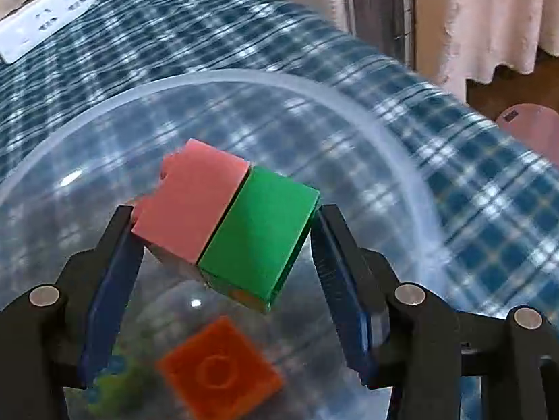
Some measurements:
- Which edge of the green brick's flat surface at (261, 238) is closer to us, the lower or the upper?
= Lower.
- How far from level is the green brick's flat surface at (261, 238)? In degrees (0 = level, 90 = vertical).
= 17°.
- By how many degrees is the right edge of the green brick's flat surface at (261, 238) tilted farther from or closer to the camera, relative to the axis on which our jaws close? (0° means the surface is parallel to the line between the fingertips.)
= Closer by 5°.
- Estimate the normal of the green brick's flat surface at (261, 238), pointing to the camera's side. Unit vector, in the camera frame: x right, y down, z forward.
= [0.02, -0.35, -0.94]
